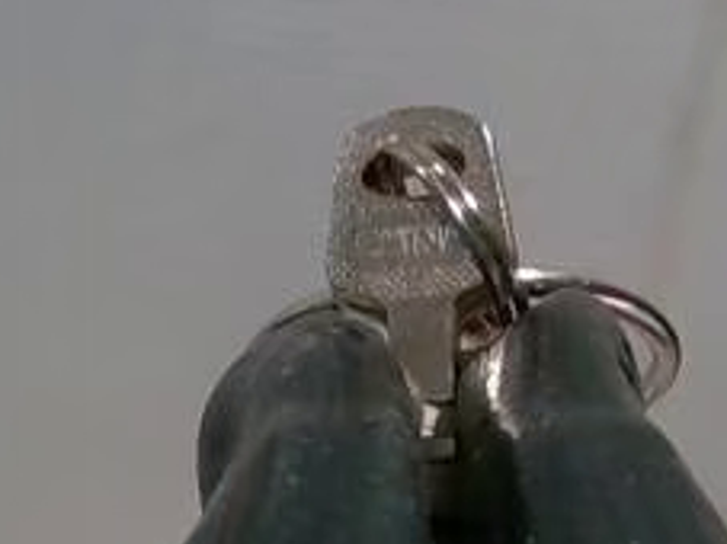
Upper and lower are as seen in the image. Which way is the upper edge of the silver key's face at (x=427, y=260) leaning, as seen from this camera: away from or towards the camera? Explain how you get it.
Normal (right, down, forward): x=-0.12, y=-0.49, z=-0.87
Result: Away
